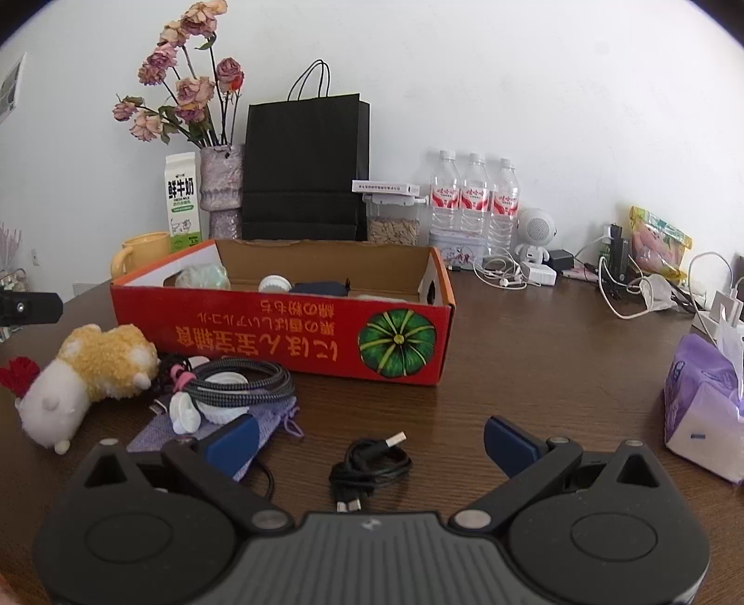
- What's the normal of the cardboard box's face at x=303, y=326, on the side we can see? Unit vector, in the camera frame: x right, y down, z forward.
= [-0.10, 0.38, -0.92]
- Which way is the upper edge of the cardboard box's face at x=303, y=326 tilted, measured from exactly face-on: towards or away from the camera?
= Towards
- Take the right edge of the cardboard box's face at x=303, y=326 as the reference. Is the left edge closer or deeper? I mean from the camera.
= Deeper
